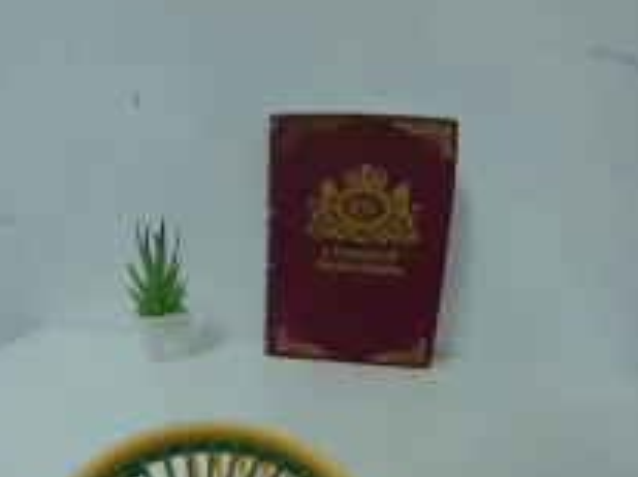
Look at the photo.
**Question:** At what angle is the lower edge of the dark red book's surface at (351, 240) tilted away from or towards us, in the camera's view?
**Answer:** 5° away.

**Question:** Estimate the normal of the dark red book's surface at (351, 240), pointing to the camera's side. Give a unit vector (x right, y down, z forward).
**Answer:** [-0.08, 0.08, -0.99]

